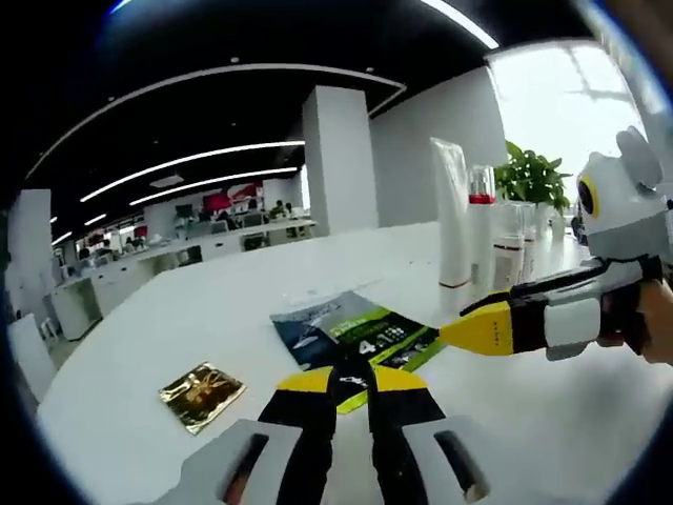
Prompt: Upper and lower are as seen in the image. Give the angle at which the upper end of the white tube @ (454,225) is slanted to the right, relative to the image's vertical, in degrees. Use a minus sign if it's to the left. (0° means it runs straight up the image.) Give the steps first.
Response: Ends: upper (446,137); lower (452,314)
Result: -2

